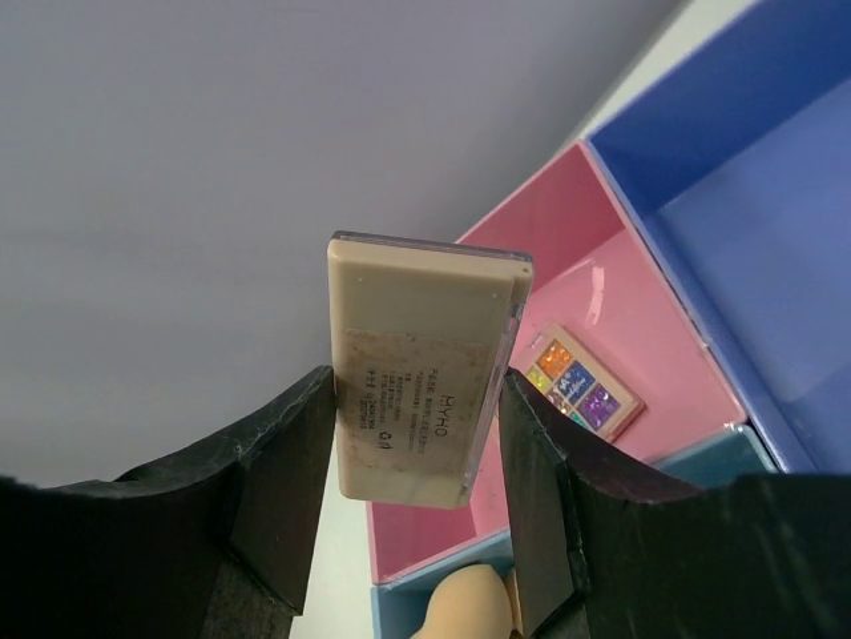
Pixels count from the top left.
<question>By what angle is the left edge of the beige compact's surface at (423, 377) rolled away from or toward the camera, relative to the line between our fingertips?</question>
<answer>1° away.</answer>
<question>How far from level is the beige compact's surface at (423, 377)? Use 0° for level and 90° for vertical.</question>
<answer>74°.</answer>
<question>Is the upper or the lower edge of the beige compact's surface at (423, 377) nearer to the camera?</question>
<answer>Upper.</answer>
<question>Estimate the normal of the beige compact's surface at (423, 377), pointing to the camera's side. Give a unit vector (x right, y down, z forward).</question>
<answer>(-0.04, 0.62, -0.78)</answer>
